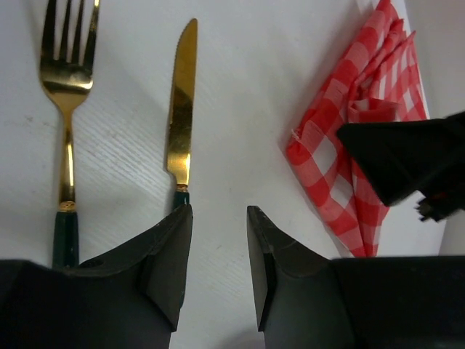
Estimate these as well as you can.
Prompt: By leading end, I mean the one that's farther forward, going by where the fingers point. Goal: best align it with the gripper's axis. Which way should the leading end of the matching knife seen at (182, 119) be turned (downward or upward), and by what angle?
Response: Turn it 40 deg down

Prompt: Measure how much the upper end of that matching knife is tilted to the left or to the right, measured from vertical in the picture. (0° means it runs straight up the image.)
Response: 4 deg right

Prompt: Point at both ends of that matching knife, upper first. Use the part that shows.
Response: (188, 18) and (176, 209)

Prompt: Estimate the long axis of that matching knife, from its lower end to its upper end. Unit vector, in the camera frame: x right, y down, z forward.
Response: (0.06, -1.00, 0.00)

